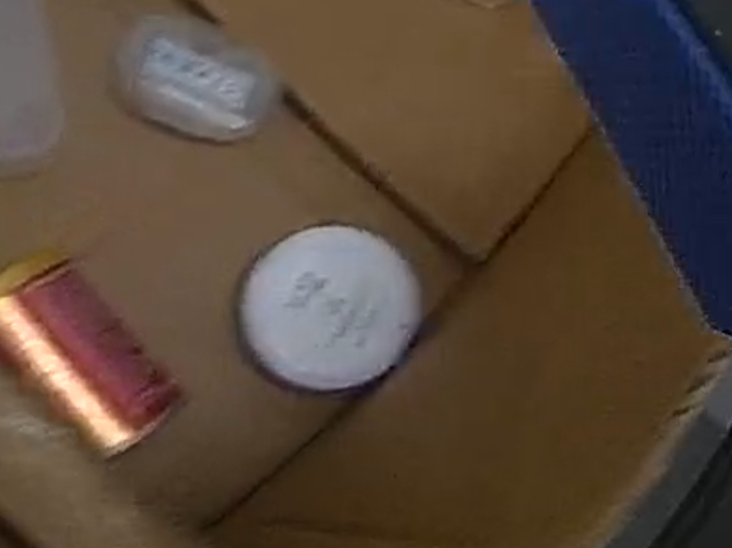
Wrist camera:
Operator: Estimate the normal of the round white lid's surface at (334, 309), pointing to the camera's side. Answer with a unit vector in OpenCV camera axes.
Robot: x=0.30, y=-0.21, z=-0.93
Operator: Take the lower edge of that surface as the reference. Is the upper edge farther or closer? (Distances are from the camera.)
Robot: farther
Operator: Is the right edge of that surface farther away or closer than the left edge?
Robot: farther away
